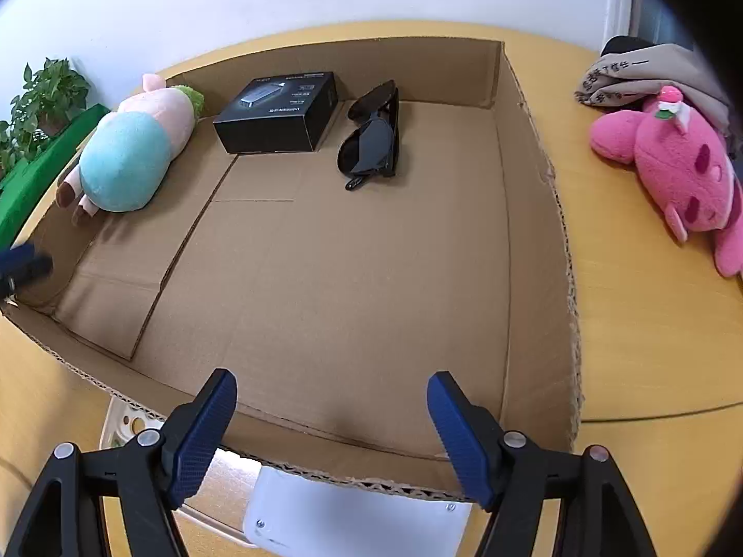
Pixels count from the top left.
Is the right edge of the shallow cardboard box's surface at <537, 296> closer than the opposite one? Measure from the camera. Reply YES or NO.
YES
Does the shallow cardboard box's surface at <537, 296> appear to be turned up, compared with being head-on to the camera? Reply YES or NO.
YES
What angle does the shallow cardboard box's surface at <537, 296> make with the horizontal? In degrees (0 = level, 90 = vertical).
89 degrees
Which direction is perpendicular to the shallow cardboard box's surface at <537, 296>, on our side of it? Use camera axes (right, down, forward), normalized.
(-0.98, -0.15, 0.16)
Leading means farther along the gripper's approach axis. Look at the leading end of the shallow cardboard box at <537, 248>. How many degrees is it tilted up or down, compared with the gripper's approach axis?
50 degrees up
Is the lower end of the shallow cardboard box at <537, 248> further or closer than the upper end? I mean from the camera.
closer
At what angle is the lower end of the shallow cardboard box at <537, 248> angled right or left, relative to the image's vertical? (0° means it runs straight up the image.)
6 degrees right
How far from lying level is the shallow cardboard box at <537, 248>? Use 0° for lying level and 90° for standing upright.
2 degrees
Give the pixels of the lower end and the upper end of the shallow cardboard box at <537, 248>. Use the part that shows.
<530, 449> and <489, 53>
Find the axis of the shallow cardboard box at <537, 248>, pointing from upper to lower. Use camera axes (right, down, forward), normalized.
(-0.21, 0.86, -0.47)
